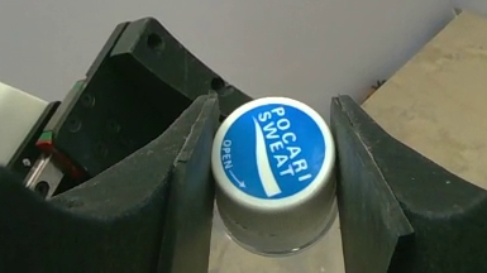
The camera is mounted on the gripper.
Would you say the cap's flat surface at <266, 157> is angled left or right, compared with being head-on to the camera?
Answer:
left
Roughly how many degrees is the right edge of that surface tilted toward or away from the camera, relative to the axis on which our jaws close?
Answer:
toward by 7°
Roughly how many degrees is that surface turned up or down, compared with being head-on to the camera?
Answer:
up by 28°
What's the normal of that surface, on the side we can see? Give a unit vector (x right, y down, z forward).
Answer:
x=-0.18, y=-0.50, z=-0.85
